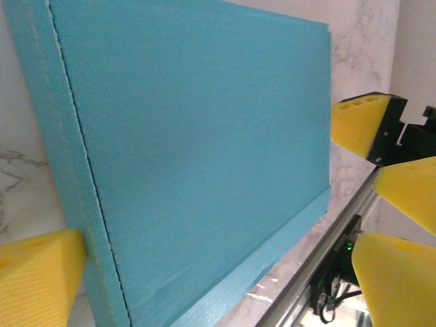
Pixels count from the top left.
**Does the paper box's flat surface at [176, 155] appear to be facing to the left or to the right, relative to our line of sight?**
right

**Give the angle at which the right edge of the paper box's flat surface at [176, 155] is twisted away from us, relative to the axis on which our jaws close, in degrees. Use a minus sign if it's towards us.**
47

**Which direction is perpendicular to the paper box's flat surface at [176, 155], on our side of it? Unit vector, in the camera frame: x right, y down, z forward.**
x=0.72, y=0.11, z=-0.69

